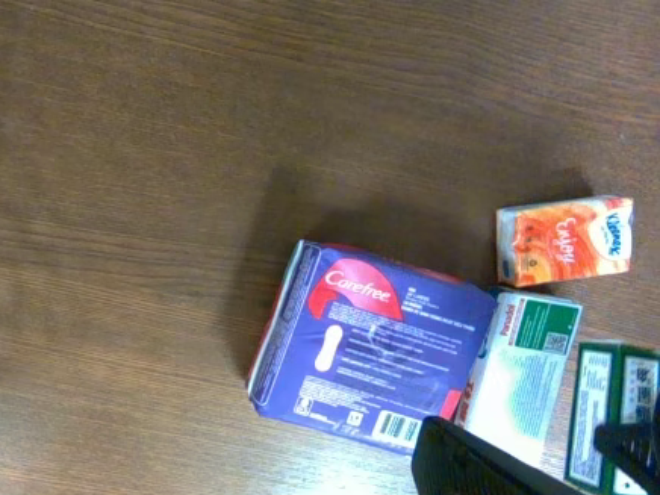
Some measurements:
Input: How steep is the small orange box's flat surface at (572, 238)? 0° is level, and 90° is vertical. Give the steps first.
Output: Normal (right, down, forward): (0.25, 0.09, -0.97)
Up: (0.28, 0.09, -0.95)
Result: 2 degrees
